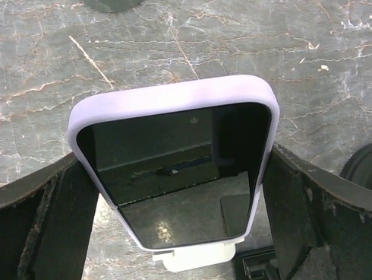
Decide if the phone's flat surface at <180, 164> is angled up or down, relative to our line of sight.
Down
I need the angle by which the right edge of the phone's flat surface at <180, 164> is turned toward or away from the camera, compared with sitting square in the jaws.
5° away
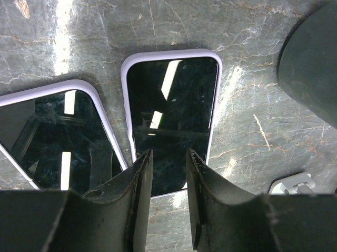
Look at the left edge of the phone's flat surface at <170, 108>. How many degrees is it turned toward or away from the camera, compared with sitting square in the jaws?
16° toward
